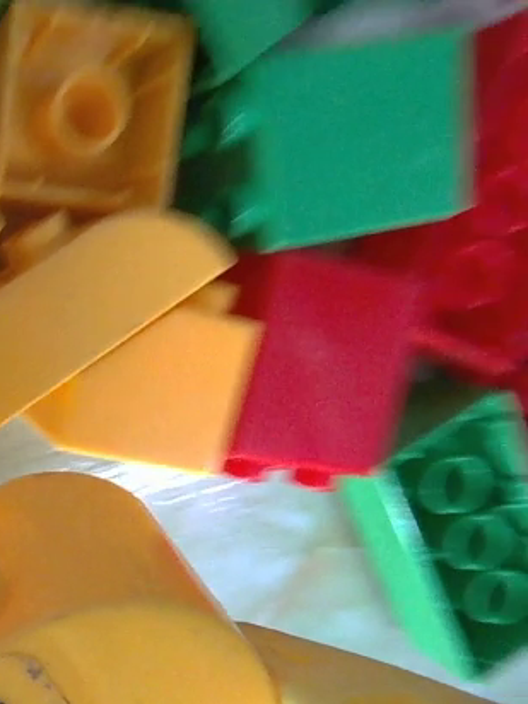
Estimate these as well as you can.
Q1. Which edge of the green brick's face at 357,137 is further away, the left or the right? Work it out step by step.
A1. Normal (right, down, forward): x=0.52, y=0.08, z=-0.85
Result: right

